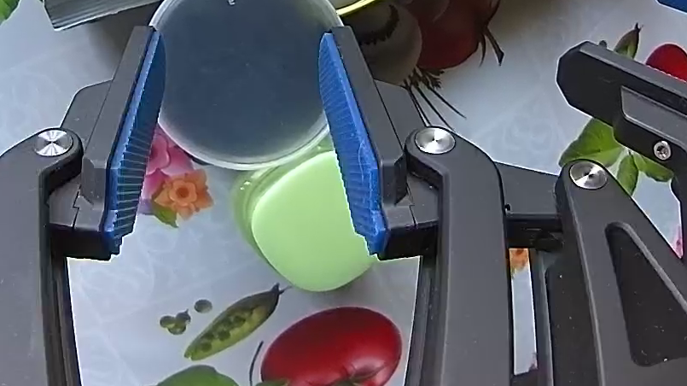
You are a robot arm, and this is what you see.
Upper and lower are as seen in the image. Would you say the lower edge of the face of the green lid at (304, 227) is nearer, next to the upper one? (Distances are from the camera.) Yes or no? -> No.
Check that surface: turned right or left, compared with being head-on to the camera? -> Right.
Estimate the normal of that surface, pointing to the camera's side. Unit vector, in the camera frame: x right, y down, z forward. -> (0.28, 0.19, -0.94)
